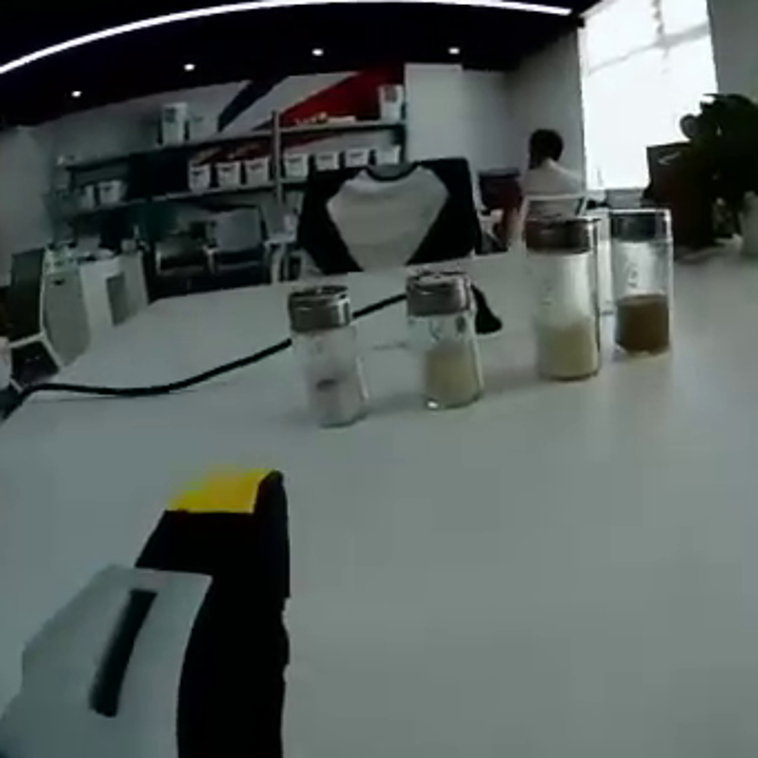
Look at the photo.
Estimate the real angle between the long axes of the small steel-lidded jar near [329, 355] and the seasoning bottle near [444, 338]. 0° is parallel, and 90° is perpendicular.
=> 5°
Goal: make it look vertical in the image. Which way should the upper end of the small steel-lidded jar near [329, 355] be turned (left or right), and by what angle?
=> Turn it right by 11°
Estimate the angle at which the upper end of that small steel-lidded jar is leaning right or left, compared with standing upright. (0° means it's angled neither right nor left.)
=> Left by 1°
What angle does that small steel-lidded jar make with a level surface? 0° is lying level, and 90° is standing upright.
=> 87°
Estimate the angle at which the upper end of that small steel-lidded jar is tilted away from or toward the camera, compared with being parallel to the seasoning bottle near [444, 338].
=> 0°
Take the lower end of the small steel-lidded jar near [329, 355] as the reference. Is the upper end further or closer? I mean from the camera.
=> Closer
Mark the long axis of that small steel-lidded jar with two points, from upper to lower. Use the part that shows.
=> [317, 286] and [344, 424]
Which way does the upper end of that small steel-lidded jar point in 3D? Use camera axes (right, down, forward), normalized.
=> (-0.17, -0.94, -0.31)
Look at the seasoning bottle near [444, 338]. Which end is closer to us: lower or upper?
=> The upper end
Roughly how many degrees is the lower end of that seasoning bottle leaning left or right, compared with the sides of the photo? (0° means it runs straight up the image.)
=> Right by 13°
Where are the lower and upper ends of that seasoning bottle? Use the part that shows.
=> [461, 405] and [429, 271]
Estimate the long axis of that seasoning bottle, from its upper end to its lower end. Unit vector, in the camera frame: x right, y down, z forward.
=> (0.26, 0.92, 0.31)
